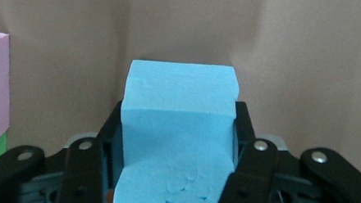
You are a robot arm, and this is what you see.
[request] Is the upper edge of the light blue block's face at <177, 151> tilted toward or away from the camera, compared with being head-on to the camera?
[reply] toward
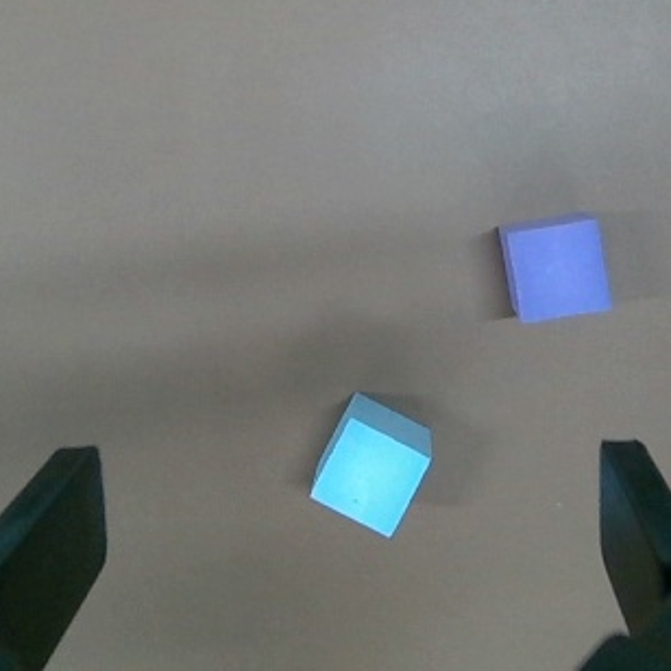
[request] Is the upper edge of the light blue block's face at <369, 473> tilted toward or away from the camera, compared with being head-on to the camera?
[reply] toward
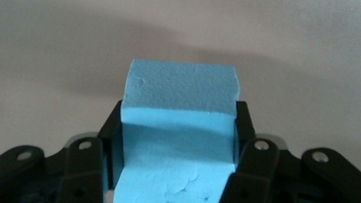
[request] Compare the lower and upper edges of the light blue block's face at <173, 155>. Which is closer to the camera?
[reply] upper
